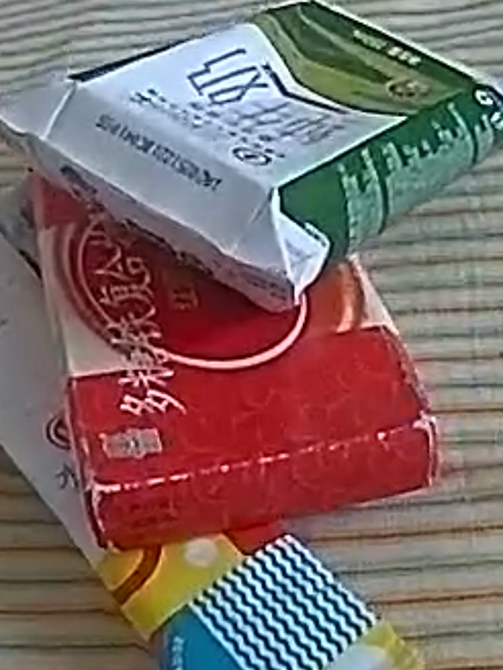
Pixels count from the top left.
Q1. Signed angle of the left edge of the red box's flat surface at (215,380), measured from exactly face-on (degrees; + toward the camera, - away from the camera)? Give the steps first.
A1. Normal (right, down, forward): (-0.04, -0.75, -0.66)
Result: -5

